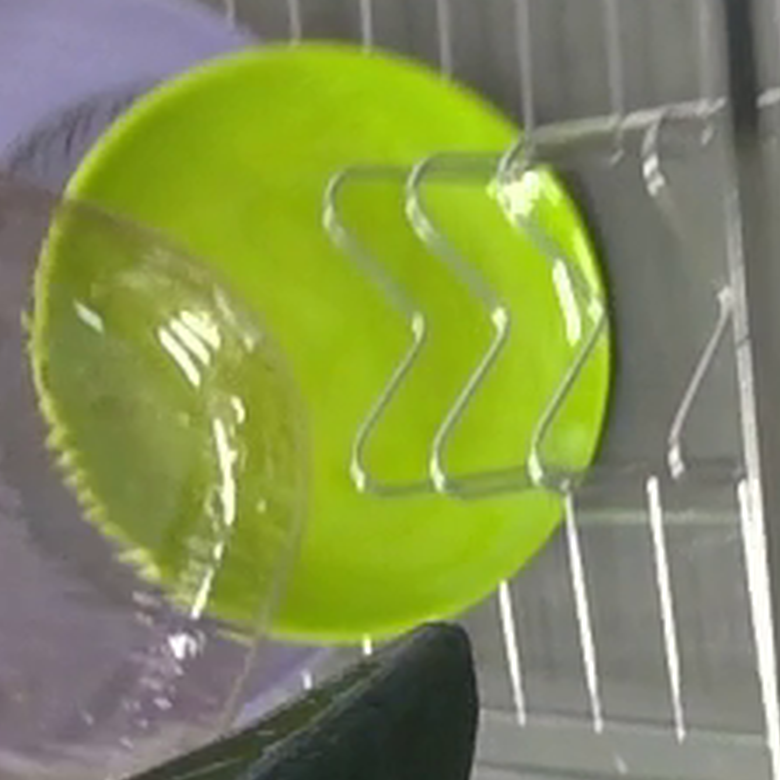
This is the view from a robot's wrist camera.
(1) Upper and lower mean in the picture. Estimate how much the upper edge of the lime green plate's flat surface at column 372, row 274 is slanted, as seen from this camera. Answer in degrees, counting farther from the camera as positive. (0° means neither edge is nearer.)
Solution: 0
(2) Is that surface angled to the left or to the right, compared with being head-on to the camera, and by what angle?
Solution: to the right by 21 deg
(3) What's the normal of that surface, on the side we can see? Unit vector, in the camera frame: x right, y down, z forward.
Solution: (0.38, 0.07, -0.92)
